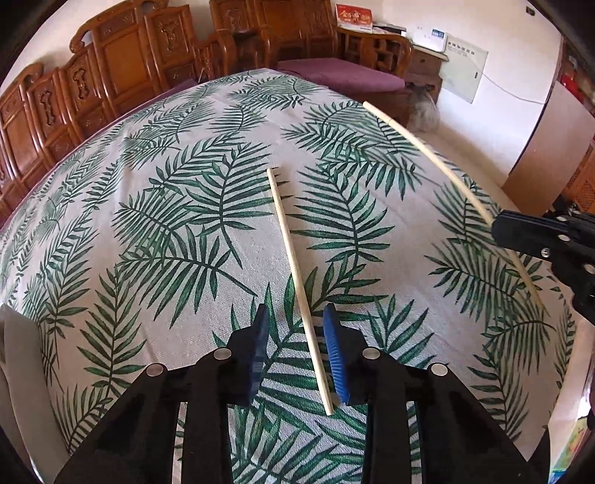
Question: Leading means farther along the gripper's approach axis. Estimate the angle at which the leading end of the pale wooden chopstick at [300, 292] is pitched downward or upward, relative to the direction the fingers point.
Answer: 44 degrees upward

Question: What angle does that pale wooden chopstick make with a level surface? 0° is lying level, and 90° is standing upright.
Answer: 1 degree

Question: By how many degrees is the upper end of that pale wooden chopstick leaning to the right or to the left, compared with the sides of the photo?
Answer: 14 degrees to the left

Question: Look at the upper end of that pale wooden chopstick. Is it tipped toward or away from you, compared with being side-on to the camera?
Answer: away from me

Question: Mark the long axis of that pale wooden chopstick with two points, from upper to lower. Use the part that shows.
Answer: [270, 167] and [330, 415]

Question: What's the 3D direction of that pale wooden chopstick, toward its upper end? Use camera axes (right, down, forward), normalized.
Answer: [-0.22, -0.81, 0.54]

